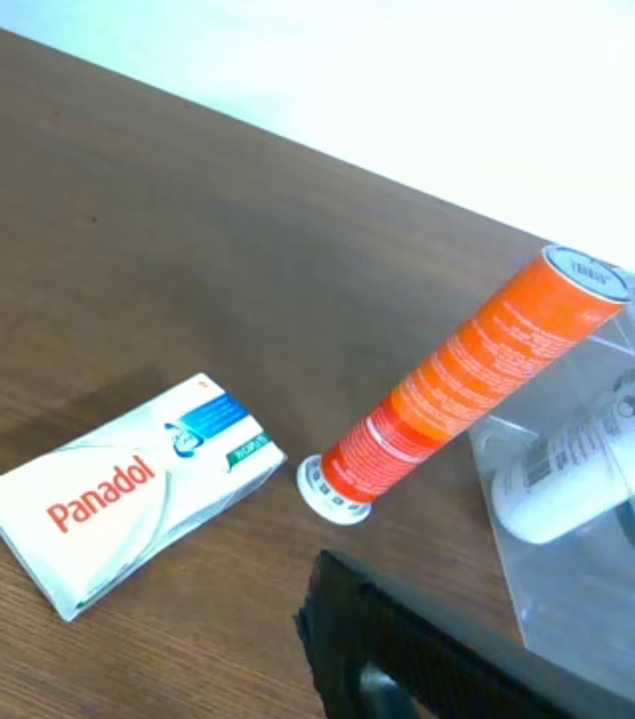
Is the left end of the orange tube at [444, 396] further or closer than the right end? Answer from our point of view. Further.
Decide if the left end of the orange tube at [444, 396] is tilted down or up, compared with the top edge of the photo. Down.
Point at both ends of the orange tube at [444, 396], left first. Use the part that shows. [312, 507] and [606, 261]
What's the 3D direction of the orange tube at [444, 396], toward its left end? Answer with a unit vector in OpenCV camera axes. [-0.52, 0.65, 0.56]
